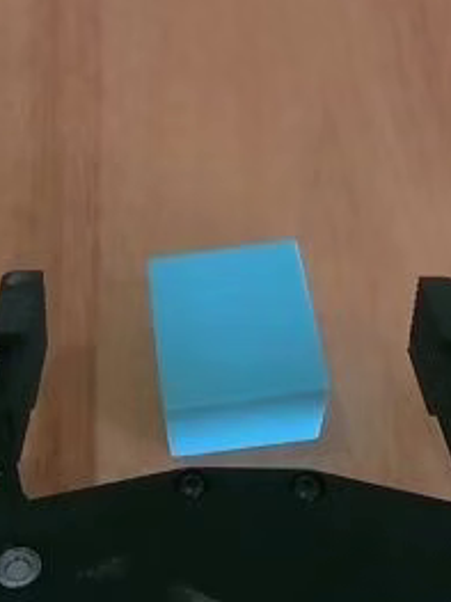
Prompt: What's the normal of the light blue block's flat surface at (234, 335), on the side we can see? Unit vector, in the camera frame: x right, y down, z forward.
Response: [-0.01, -0.40, -0.91]

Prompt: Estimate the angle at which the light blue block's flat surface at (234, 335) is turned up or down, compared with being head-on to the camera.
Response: Up by 22 deg.

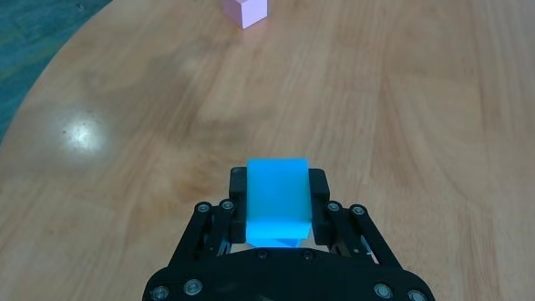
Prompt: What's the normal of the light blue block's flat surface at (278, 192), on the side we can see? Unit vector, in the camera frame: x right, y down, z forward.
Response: [0.06, -0.60, -0.80]

